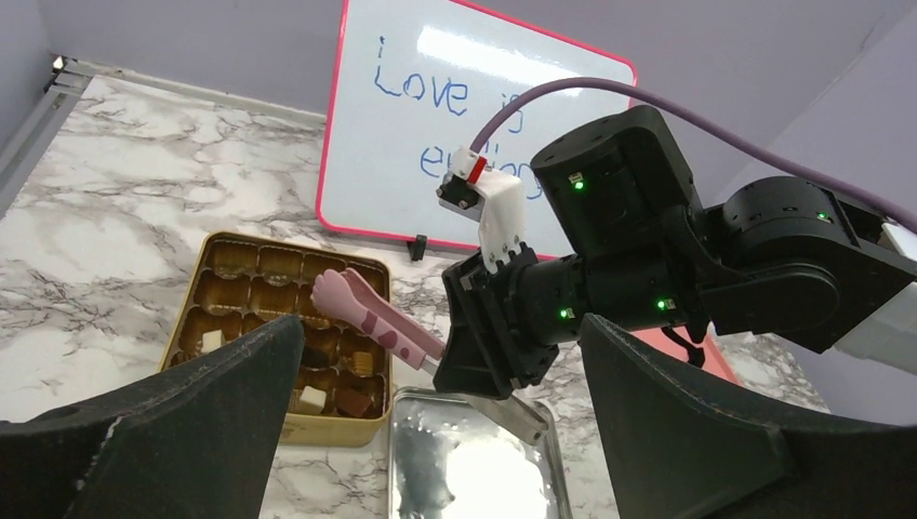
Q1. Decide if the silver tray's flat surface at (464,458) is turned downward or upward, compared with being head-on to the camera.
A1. up

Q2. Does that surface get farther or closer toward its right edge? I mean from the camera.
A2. farther

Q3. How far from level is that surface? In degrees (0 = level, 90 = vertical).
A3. 0 deg

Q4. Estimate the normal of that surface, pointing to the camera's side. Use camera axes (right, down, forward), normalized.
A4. (0.38, -0.65, -0.66)

